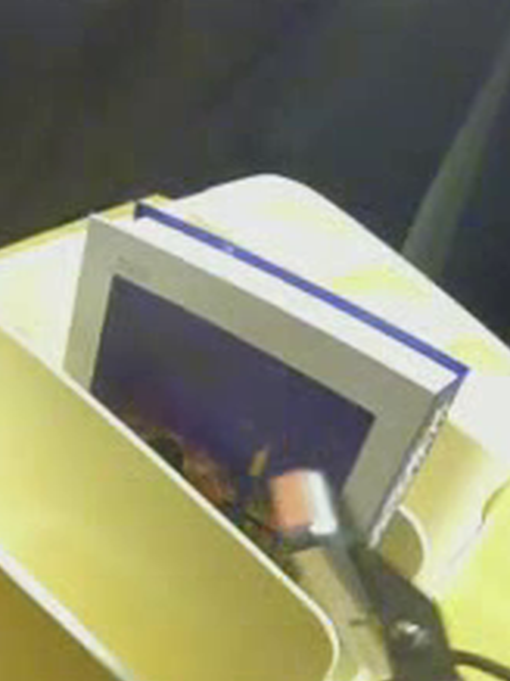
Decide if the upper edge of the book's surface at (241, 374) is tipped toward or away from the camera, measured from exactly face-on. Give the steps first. Normal (right, down, forward): x=-0.57, y=0.21, z=-0.80
Result: toward
